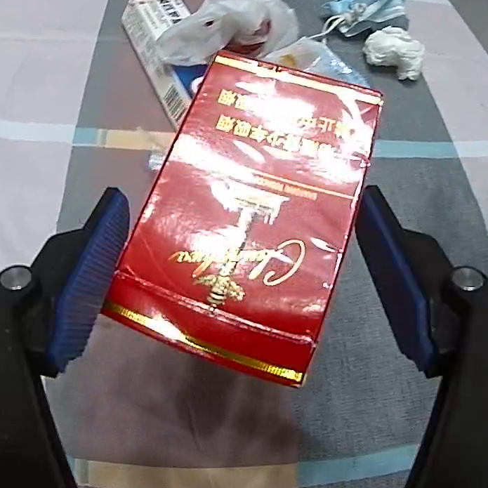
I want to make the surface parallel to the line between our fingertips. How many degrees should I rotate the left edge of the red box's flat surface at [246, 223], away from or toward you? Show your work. Normal (right, down, forward): (-0.03, -0.20, -0.98)
Line between the fingertips: (1.00, 0.00, 0.02)
Result: Turn it 3° toward me
